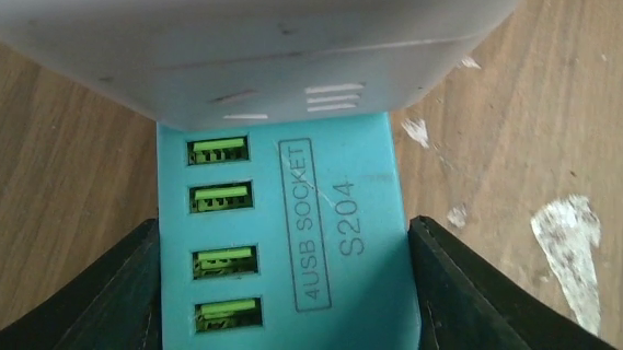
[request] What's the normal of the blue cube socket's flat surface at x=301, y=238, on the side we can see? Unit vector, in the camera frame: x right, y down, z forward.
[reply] (0.09, -0.03, -1.00)
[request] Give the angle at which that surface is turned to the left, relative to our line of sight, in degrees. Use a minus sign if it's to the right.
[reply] -4
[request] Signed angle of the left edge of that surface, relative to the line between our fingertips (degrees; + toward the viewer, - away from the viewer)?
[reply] 3
